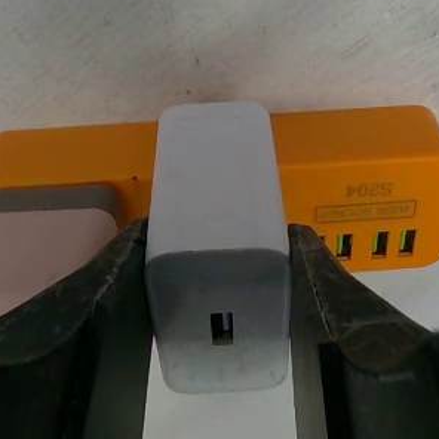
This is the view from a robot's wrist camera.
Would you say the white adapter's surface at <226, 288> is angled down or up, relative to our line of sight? down
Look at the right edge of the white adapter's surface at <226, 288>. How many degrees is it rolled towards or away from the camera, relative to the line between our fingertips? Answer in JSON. {"direction": "away", "degrees": 3}
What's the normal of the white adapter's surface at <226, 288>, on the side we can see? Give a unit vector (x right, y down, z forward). x=0.00, y=0.60, z=-0.80
